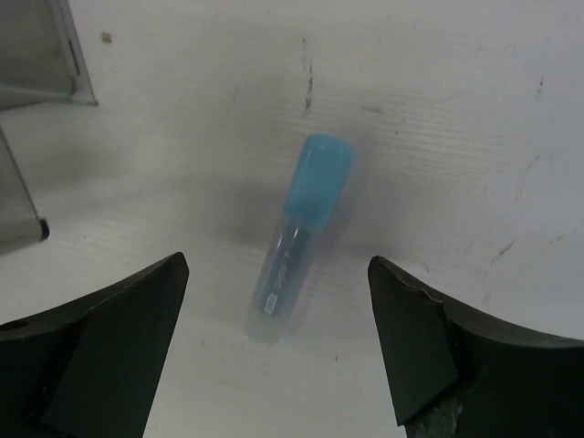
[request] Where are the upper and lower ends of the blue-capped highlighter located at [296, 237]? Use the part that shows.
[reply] [330, 135] and [262, 339]
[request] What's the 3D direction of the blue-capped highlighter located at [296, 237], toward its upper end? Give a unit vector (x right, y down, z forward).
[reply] (0.29, -0.88, -0.37)
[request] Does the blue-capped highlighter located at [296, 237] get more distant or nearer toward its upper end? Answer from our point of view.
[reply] nearer
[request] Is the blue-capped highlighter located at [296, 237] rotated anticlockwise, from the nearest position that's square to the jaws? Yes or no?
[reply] no
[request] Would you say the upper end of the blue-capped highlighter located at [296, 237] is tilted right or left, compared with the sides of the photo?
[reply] right
